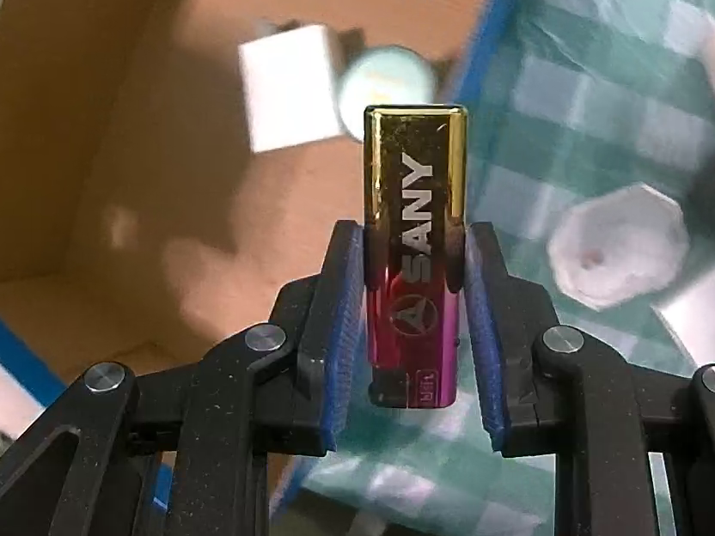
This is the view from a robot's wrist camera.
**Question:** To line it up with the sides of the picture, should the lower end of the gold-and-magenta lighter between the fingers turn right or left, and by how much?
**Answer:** turn it 2 degrees right

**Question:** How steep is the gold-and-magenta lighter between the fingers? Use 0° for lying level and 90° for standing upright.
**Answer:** 13 degrees

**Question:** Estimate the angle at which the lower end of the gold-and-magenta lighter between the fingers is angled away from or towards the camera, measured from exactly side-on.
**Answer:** 23 degrees away

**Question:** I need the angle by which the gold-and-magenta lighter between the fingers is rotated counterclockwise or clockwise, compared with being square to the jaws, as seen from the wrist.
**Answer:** 2 degrees clockwise

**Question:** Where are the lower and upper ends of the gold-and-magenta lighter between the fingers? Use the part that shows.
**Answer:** [408, 409] and [419, 104]

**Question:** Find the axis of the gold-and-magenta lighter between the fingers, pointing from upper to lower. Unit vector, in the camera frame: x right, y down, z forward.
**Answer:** (-0.01, 0.93, 0.37)

